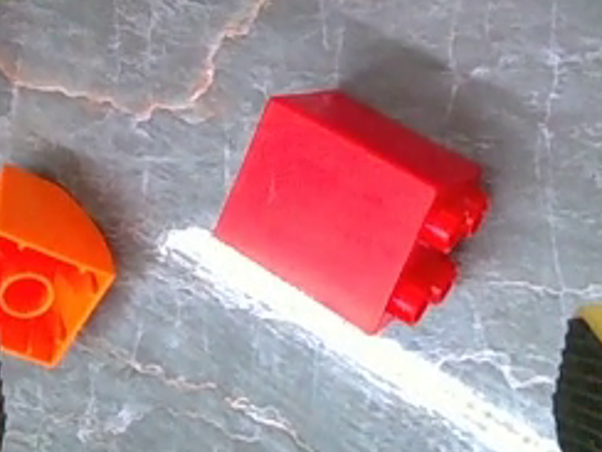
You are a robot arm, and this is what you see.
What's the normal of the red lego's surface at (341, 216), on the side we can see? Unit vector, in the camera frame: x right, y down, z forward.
(-0.43, 0.15, -0.89)
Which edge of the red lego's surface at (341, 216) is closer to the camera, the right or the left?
The right edge.
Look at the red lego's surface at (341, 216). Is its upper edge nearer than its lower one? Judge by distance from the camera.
Yes.
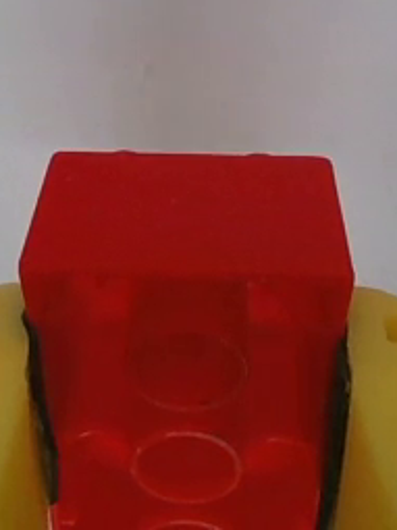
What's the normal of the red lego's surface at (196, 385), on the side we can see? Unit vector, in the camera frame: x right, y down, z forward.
(0.02, 0.52, -0.86)
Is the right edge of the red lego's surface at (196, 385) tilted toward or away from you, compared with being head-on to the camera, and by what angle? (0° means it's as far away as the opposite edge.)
Away from me by 1°.
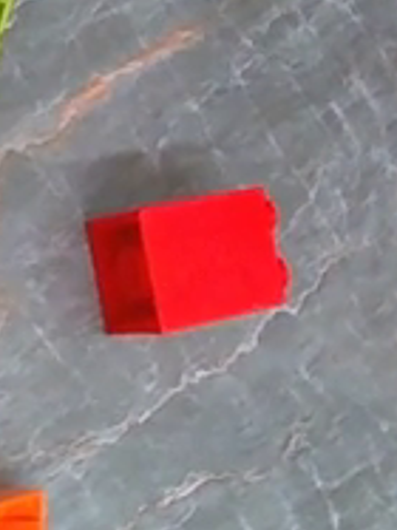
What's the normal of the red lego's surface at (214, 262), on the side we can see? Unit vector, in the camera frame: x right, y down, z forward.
(0.50, -0.06, -0.86)
